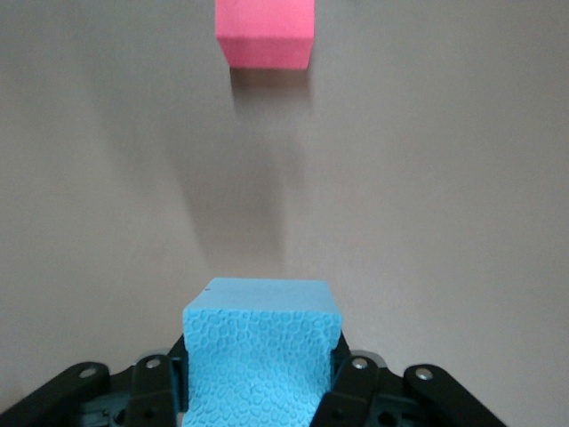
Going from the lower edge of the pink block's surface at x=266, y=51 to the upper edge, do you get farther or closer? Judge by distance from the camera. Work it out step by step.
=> Normal (right, down, forward): x=-0.01, y=1.00, z=0.09
Result: closer
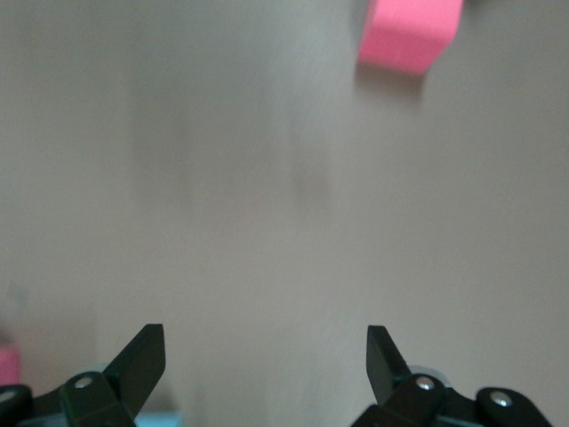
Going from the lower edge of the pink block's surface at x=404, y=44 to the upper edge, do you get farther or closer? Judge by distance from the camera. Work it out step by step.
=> Normal (right, down, forward): x=-0.21, y=0.98, z=-0.02
Result: closer
